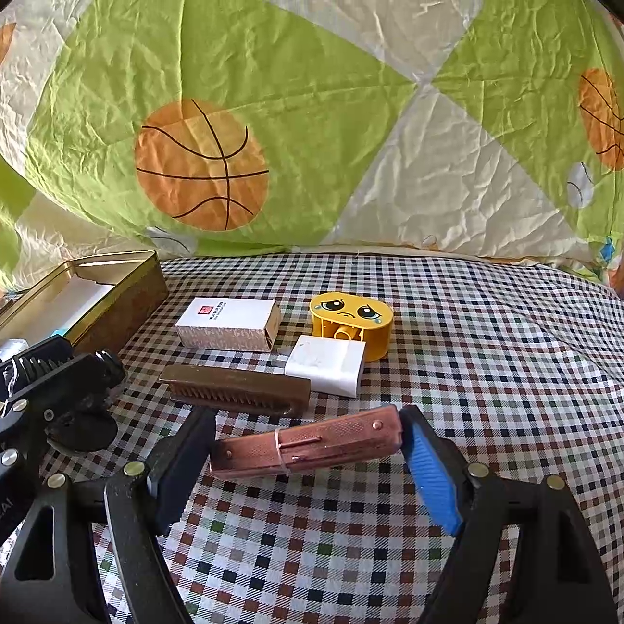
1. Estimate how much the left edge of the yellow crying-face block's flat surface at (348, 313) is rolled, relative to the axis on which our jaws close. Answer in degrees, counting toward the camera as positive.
-4
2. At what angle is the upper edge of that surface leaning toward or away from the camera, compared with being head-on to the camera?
Away by 55 degrees
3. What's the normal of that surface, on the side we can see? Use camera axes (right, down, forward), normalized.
x=-0.04, y=-0.82, z=-0.58
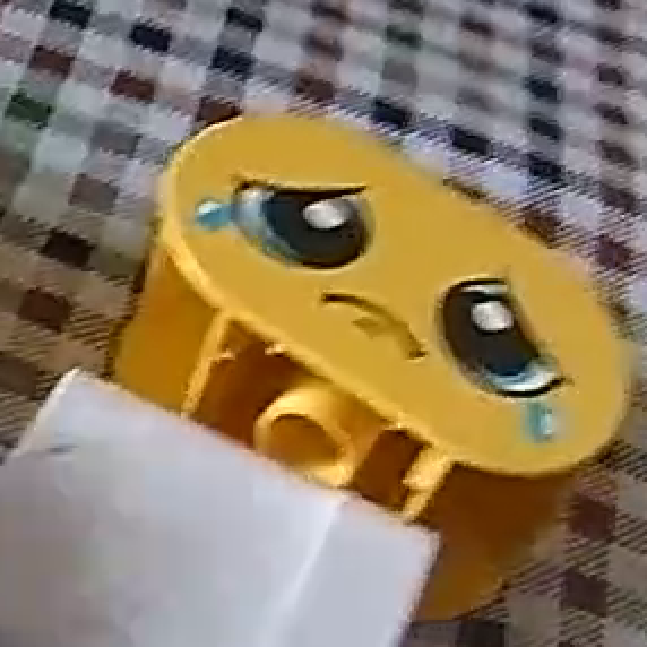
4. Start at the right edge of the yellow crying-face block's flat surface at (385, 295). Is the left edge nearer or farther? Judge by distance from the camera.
Nearer
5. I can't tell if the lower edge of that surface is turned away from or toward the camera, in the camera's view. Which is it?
Toward
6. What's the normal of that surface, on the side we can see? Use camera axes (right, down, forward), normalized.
x=0.28, y=-0.64, z=-0.72
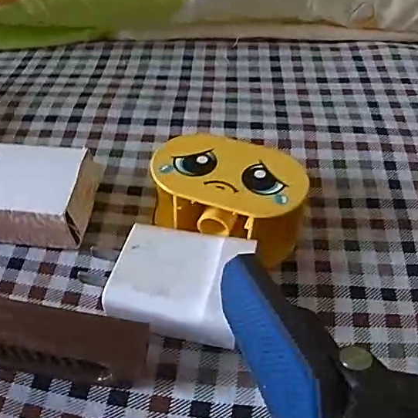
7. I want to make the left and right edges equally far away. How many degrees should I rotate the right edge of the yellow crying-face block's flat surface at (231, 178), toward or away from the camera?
Turn it toward the camera by 4 degrees
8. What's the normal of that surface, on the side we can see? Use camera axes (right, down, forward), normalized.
x=0.02, y=-0.68, z=-0.73
